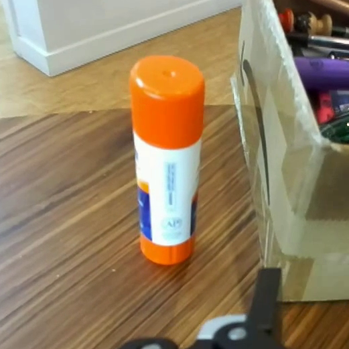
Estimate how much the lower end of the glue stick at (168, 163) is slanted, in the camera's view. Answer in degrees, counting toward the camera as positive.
-44
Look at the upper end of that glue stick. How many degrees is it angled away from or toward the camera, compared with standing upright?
0°
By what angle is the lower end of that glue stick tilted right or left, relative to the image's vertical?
0°
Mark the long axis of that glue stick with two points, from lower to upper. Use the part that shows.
(168, 264) and (168, 56)
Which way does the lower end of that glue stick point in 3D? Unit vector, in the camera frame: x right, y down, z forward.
[-0.02, 0.73, 0.69]
